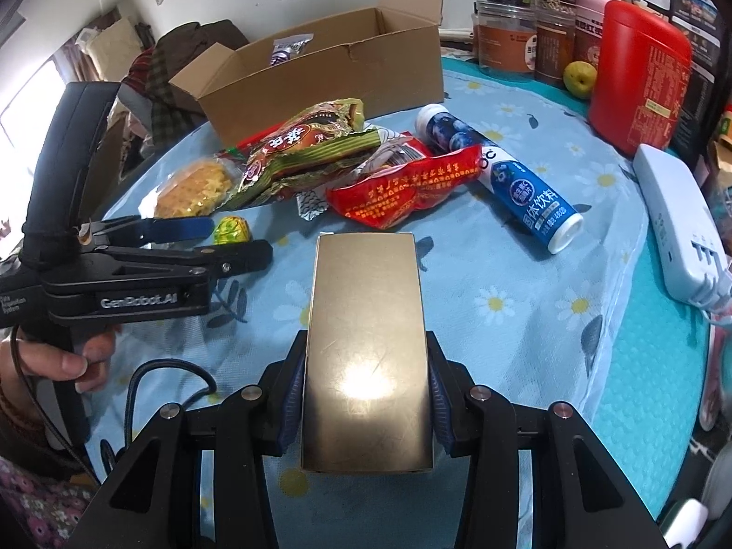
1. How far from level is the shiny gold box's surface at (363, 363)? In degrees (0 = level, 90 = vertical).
10°
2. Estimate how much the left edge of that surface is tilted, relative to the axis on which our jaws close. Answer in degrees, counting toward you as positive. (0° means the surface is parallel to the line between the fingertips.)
-1
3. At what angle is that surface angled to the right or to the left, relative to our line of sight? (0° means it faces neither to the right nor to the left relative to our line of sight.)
2° to the left
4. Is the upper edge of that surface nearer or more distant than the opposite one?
more distant
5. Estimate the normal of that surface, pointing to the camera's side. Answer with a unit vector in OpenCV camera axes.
x=-0.02, y=-0.55, z=-0.84
